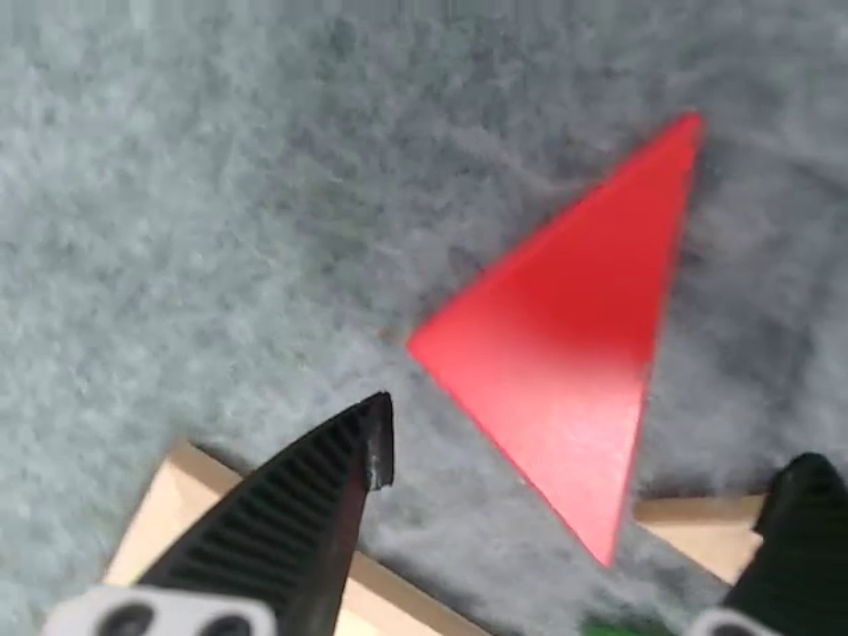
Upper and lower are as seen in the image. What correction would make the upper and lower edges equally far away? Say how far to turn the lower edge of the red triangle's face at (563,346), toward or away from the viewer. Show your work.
Normal (right, down, forward): x=-0.29, y=0.28, z=-0.92
Result: Turn it toward the viewer by 19 deg.
